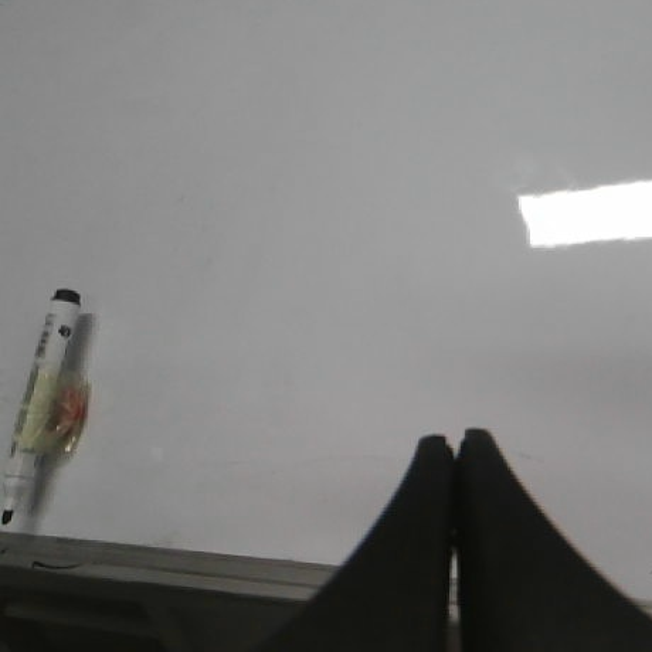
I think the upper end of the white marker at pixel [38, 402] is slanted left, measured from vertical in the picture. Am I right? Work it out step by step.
Ends: upper [67, 289]; lower [7, 524]
Result: No
